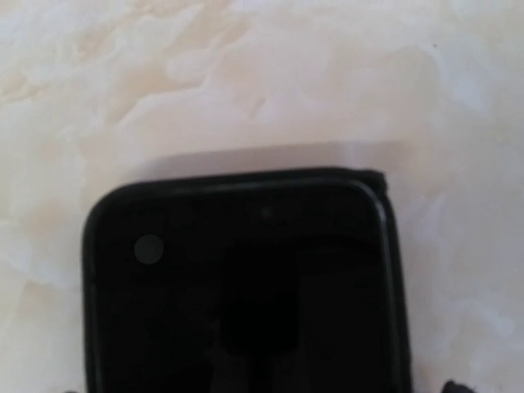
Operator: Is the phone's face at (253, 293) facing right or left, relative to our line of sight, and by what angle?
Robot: 1° left
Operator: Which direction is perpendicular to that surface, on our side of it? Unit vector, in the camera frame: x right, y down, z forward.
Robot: [-0.01, -0.14, -0.99]
